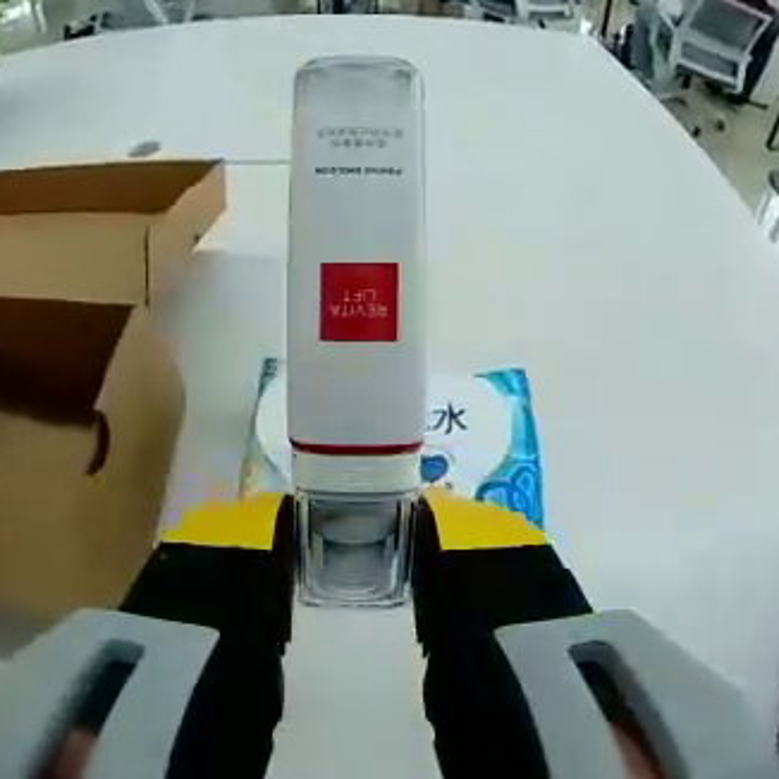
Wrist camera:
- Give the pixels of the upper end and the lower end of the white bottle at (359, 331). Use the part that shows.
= (358, 58) and (355, 603)
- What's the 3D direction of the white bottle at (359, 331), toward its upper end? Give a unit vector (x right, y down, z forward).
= (0.02, -0.97, -0.26)
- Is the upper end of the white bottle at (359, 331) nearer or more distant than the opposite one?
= nearer
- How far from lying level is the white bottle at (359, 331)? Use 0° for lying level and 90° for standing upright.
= 48°
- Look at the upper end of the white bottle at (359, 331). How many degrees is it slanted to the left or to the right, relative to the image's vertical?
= 0°
